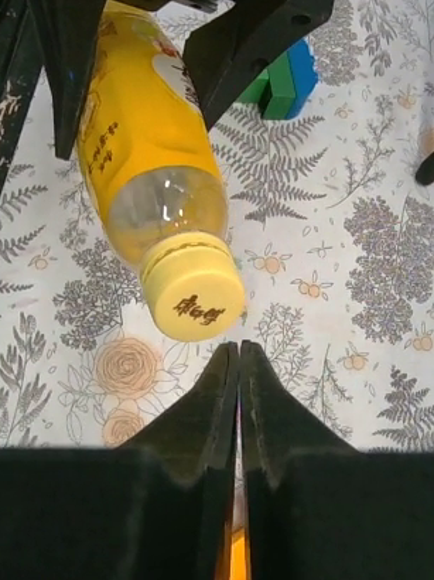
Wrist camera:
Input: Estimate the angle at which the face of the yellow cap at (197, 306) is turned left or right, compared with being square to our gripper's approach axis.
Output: right by 18°
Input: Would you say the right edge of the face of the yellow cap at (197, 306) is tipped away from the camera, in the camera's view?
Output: yes
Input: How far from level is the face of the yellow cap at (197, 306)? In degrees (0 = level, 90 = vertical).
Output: 54°
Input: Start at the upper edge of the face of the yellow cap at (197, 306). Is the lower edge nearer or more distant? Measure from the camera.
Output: more distant
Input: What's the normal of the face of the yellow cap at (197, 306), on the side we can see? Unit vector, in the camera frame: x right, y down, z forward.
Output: [0.25, 0.59, -0.77]
